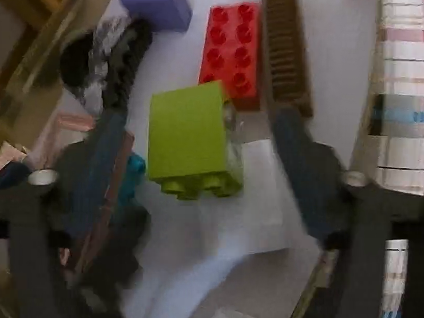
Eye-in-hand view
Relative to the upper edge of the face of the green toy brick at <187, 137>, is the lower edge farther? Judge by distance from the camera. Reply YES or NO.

NO

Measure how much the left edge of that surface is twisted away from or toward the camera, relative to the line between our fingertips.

Away by 19°.

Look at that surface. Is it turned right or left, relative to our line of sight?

Left.

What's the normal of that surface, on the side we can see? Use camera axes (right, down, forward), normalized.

x=-0.28, y=-0.25, z=-0.93

